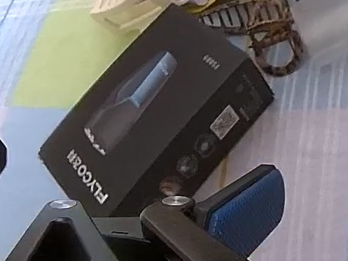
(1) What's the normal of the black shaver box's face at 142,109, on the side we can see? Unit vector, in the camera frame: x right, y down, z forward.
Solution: [-0.47, -0.46, -0.75]
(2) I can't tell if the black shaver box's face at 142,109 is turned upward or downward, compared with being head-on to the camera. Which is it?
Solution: upward
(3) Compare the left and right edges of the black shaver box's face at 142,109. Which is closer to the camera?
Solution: the right edge
